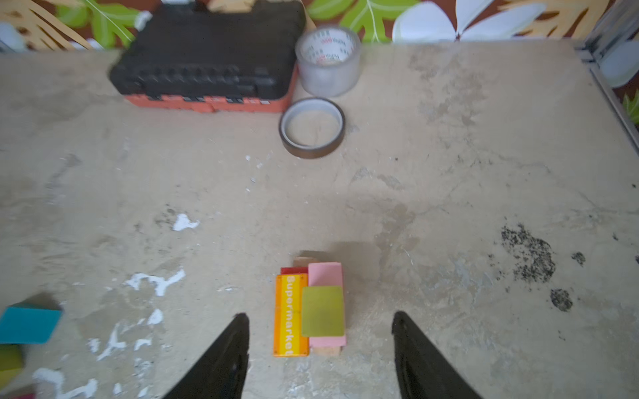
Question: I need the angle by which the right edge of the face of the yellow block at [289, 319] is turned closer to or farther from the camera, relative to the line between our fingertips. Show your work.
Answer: Normal (right, down, forward): x=-0.11, y=-0.42, z=-0.90
Line between the fingertips: x=1.00, y=0.00, z=0.01
Result: 7° closer to the camera.

